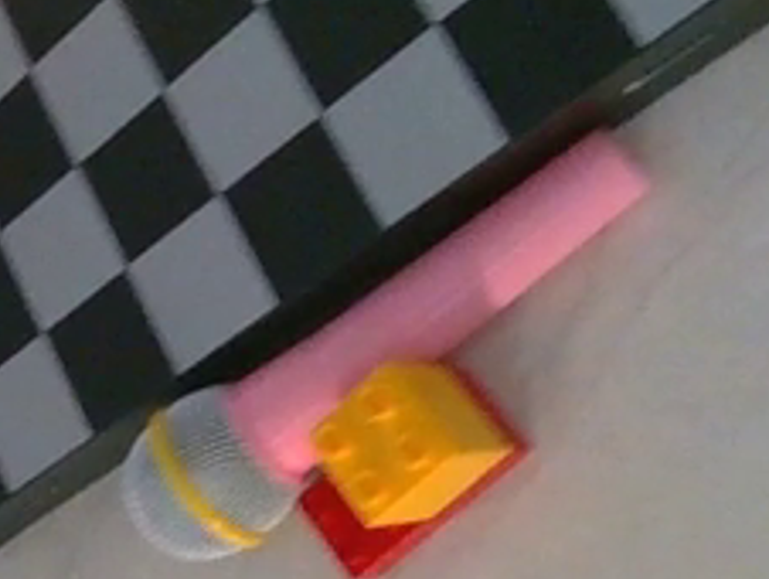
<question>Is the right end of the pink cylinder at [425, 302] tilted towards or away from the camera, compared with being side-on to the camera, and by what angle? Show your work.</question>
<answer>Ends: right [633, 163]; left [234, 429]
Axis, left to right (right, down, forward): [0.82, -0.56, -0.14]
Result: 7 deg towards the camera.</answer>
